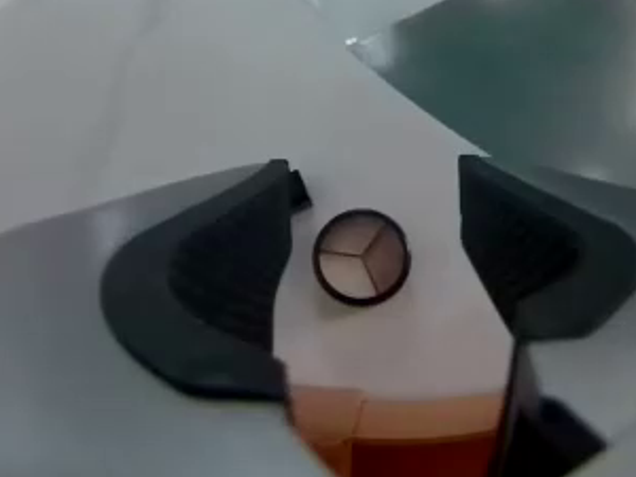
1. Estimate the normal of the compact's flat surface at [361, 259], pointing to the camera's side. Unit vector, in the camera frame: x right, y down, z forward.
x=-0.19, y=-0.18, z=-0.96
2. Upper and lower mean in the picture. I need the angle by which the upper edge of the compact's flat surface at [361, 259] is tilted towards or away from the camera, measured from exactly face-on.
away by 7°
